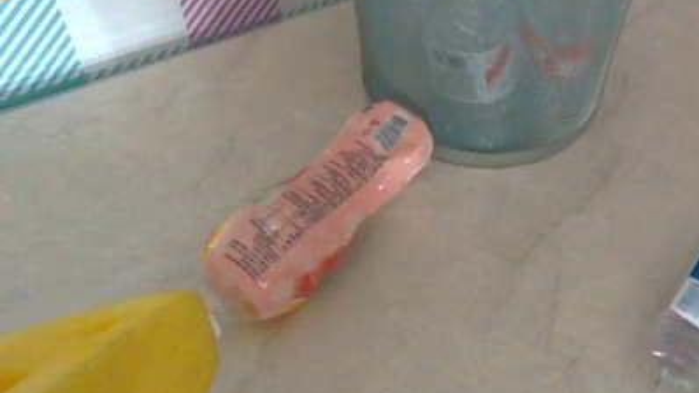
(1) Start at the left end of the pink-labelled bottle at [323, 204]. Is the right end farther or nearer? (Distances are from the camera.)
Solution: Farther
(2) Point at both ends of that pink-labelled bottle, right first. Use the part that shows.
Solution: [415, 115] and [220, 304]
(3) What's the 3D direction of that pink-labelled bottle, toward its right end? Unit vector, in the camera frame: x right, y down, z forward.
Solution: [0.61, -0.63, 0.48]
